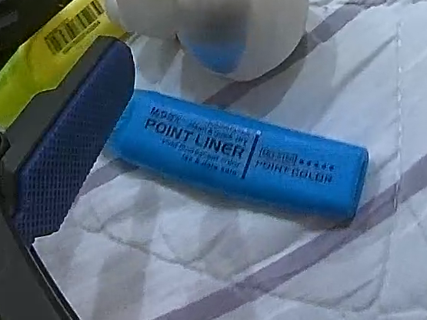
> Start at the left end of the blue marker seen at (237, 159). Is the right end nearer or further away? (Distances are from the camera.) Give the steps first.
Ends: right (362, 188); left (116, 117)
Axis, left to right (right, down, forward): [0.85, 0.26, -0.46]
Result: nearer
